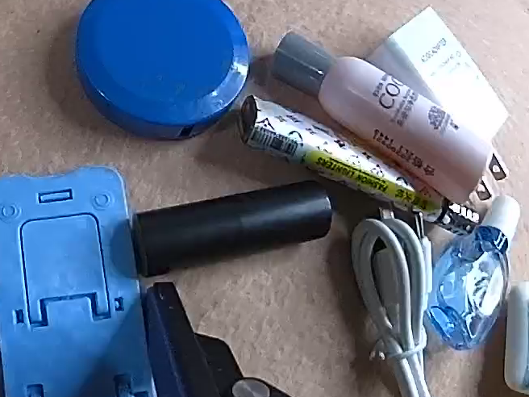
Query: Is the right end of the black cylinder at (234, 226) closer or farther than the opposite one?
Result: Farther.
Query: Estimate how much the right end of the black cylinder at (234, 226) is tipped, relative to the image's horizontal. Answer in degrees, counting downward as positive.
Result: -13
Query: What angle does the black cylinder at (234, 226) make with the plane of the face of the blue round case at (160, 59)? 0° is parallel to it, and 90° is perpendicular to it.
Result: 0°.
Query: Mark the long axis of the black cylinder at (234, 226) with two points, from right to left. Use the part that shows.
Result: (333, 202) and (133, 248)
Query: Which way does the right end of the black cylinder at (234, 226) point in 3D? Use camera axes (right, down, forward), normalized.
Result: [0.90, -0.19, 0.38]
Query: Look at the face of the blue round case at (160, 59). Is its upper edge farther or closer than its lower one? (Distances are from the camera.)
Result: Farther.
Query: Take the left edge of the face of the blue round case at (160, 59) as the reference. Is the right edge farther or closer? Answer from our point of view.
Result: Farther.
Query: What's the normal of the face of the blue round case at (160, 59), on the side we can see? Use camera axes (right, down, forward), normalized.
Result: [0.35, -0.20, -0.92]
